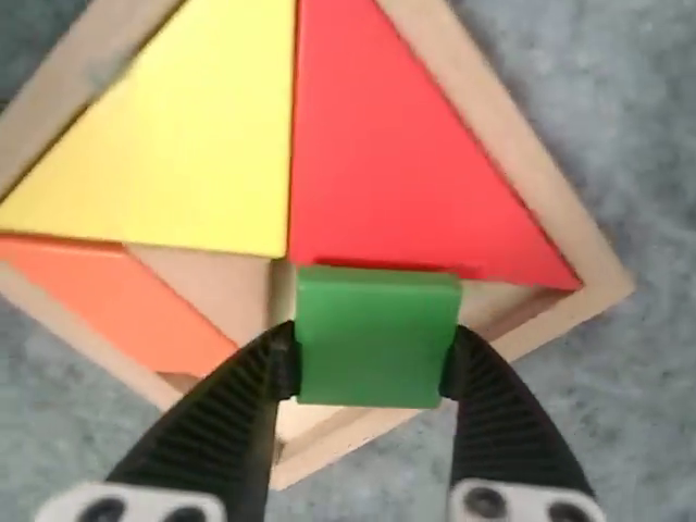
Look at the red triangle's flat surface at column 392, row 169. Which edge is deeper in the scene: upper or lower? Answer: lower
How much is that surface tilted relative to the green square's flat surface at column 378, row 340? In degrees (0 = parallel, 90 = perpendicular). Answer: 1°
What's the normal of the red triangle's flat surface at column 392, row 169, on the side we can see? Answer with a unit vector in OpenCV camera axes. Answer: (-0.03, 0.46, -0.89)
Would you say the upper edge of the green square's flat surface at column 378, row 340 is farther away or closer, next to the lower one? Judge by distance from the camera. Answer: closer
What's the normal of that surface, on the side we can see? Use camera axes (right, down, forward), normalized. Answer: (-0.01, 0.45, -0.90)
